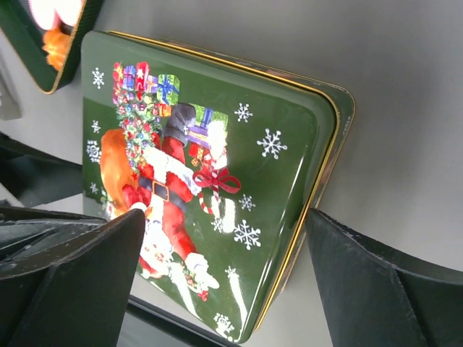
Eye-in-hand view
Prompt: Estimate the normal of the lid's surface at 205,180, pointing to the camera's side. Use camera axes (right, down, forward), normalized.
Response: [-0.55, 0.29, -0.78]

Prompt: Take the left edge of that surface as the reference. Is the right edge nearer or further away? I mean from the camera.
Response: nearer

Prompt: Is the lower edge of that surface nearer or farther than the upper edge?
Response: farther

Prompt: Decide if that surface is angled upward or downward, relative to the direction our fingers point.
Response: up

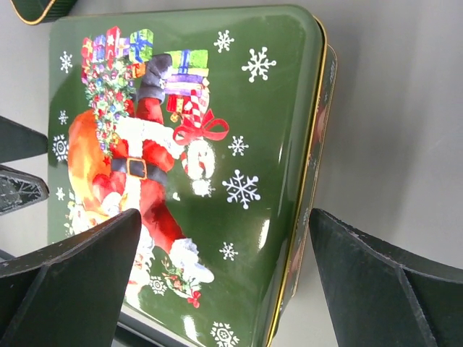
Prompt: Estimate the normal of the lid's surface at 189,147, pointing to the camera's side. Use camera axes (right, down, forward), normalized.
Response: [-0.47, 0.12, -0.88]

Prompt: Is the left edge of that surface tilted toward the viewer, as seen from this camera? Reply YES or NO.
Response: NO

